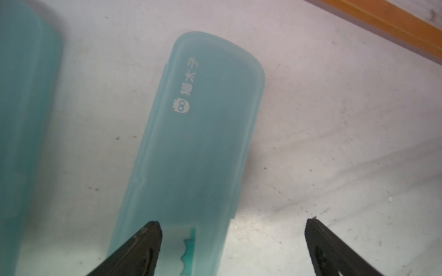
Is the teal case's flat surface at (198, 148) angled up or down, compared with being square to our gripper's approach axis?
Up
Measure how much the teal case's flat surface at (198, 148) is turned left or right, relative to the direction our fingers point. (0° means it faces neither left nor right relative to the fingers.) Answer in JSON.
{"direction": "right", "degrees": 18}
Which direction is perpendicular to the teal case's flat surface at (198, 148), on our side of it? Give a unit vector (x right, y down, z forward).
x=0.24, y=-0.04, z=-0.97
